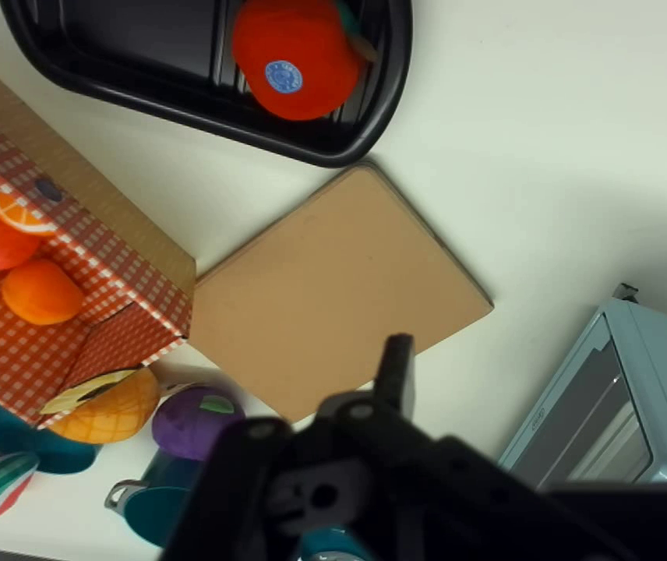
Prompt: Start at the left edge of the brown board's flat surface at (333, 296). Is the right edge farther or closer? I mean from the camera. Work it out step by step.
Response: Normal (right, down, forward): x=-0.21, y=0.55, z=-0.81
Result: Closer

